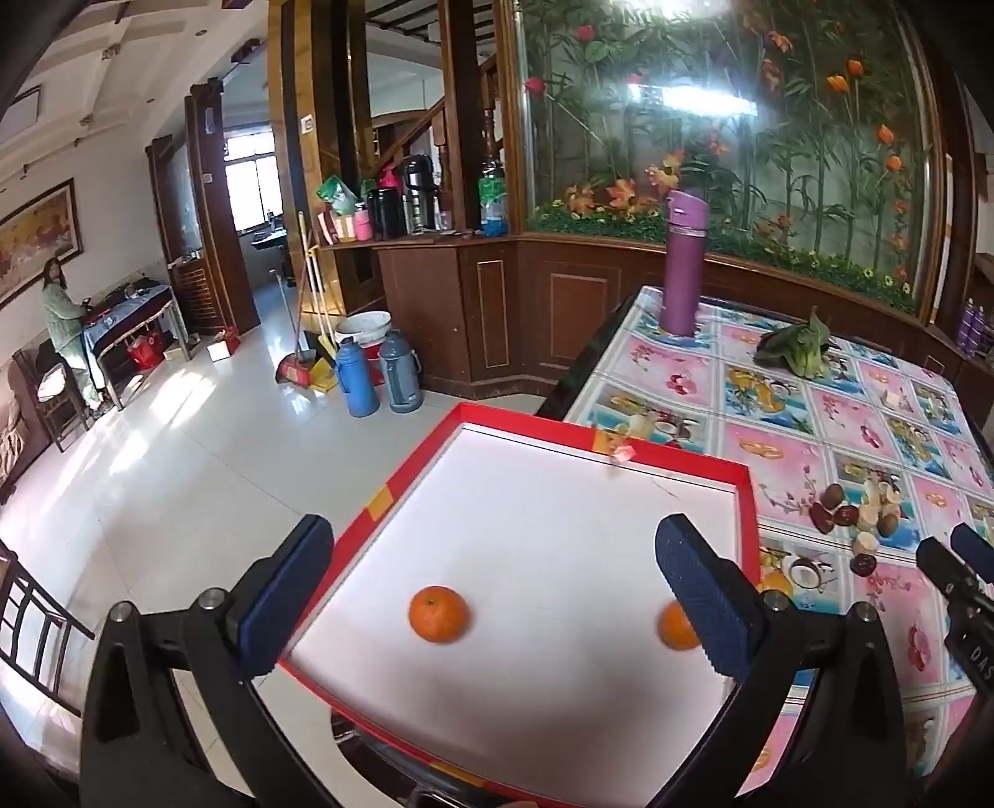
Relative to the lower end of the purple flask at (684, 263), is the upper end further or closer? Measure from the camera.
closer
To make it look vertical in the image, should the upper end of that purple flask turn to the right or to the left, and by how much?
turn it left by 5°
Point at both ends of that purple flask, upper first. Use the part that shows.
(689, 192) and (675, 334)
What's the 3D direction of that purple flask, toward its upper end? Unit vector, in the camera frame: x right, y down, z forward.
x=-0.07, y=-0.82, z=-0.57
